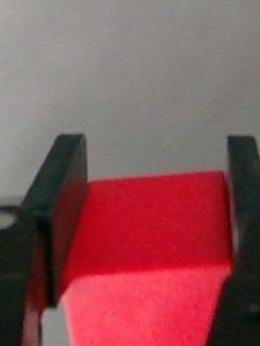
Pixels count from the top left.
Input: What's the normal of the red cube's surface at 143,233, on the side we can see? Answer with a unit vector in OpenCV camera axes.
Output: [-0.10, -0.76, -0.64]
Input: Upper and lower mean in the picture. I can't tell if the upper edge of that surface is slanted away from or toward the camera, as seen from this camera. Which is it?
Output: away
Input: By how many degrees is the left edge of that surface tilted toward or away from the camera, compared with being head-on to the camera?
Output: away by 7°
